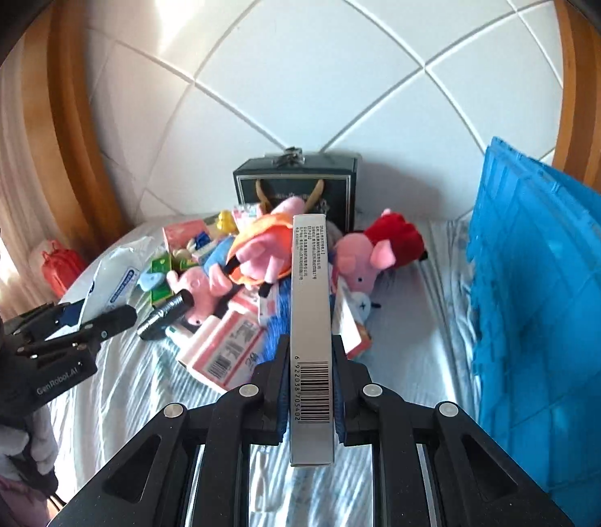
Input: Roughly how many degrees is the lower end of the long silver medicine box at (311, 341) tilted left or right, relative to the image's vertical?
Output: 0°
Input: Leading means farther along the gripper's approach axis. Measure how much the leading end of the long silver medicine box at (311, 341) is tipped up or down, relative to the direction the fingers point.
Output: Up by 47°
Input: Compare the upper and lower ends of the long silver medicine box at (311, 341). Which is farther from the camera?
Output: The upper end
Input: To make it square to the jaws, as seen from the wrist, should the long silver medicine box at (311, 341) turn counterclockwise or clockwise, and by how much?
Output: 0°
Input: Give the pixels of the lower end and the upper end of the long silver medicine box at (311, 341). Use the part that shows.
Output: (312, 467) and (310, 214)
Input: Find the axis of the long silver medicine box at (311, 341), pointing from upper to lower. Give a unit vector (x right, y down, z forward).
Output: (-0.02, 0.86, -0.52)
